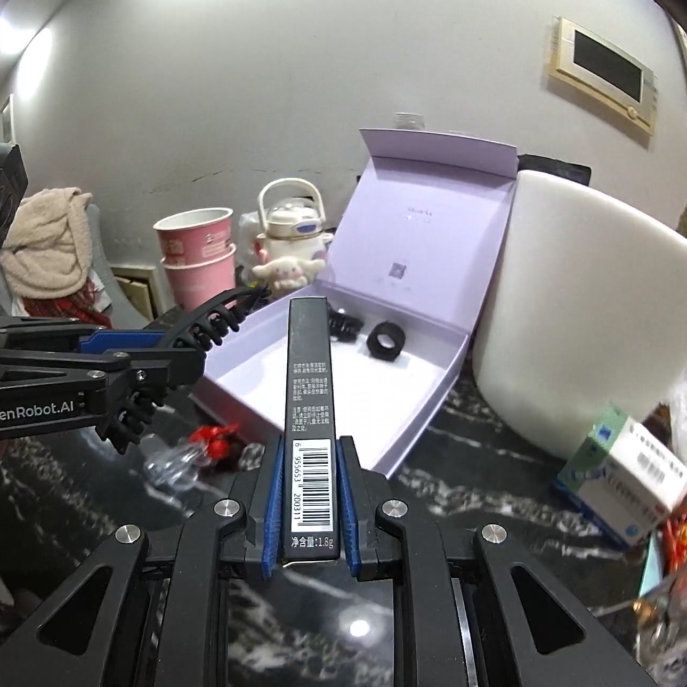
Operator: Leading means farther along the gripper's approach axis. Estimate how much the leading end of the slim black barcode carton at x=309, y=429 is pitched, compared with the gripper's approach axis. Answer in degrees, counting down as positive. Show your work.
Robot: Ends: upper x=308, y=297; lower x=311, y=560
Axis, lower to upper (right, down, forward): x=-0.07, y=-0.74, z=0.67
Fingers: x=-0.10, y=-0.21, z=0.97
Result: -35
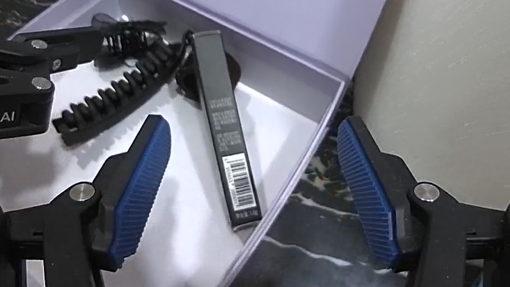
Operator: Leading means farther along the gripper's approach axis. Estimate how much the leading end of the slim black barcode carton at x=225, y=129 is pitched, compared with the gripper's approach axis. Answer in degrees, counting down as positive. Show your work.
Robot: Ends: upper x=205, y=31; lower x=248, y=226
Axis, lower to upper (right, down, forward): x=-0.23, y=-0.97, z=0.04
Fingers: x=0.00, y=-0.55, z=0.83
Result: -54
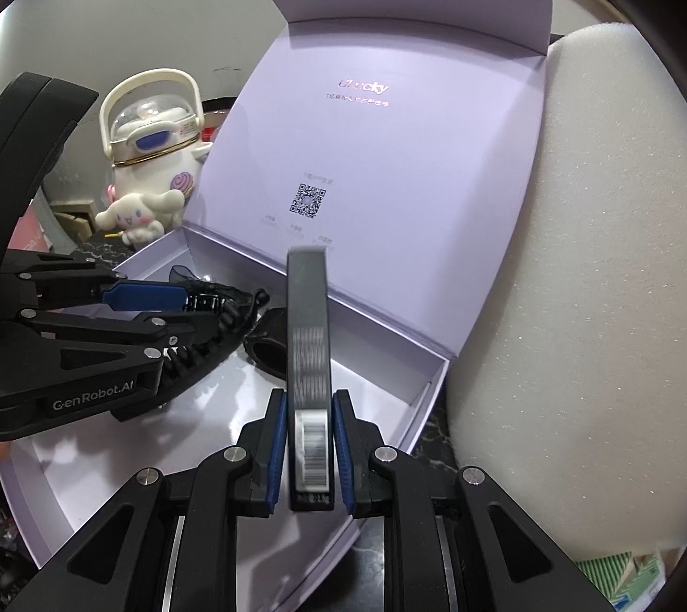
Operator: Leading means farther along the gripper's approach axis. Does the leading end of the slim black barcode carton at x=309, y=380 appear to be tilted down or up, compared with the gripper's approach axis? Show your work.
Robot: Ends: upper x=305, y=247; lower x=313, y=510
Axis, lower to upper (right, down, forward): x=-0.09, y=-0.82, z=0.57
Fingers: x=-0.11, y=-0.20, z=0.97
Result: up
